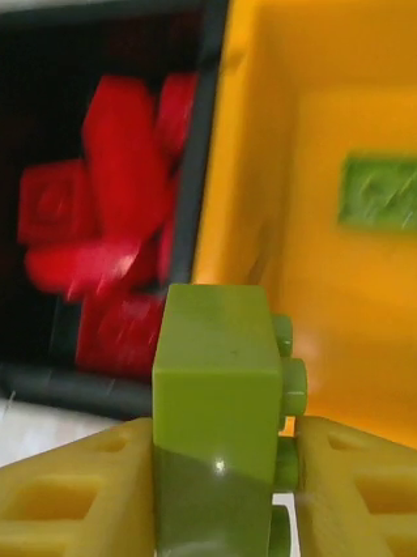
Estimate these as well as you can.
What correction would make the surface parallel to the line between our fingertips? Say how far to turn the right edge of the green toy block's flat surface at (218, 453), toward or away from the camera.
turn it toward the camera by 1 deg
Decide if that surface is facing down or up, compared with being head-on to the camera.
down
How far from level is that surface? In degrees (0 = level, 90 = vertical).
35 deg
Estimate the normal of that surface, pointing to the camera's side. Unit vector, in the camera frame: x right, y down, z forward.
x=-0.01, y=0.38, z=-0.92
